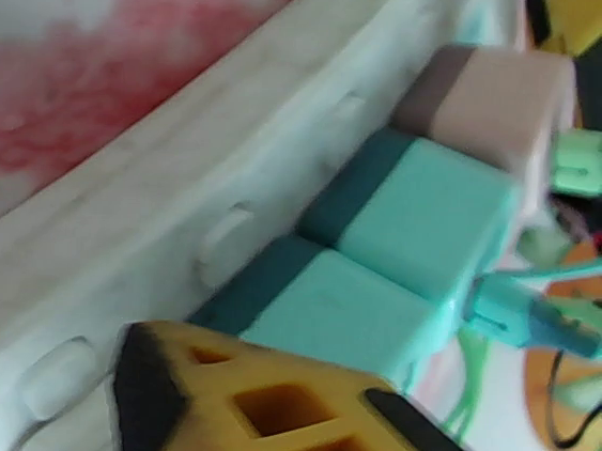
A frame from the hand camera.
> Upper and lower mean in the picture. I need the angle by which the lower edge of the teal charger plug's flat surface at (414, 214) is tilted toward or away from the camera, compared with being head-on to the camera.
Toward the camera by 44 degrees.
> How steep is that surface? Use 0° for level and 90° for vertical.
87 degrees.
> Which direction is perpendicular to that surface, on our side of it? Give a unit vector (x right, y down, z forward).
[0.02, -0.68, -0.73]
